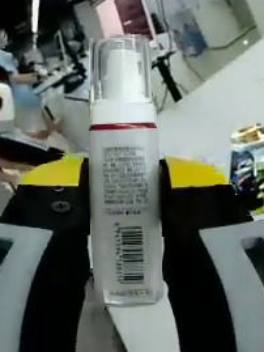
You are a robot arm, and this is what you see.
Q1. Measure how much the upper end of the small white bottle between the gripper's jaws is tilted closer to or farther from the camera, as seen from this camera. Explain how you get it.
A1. Ends: upper (x=117, y=37); lower (x=132, y=304)
Axis, lower to upper (right, down, forward): (-0.06, -1.00, -0.07)
Result: closer to the camera by 4 deg

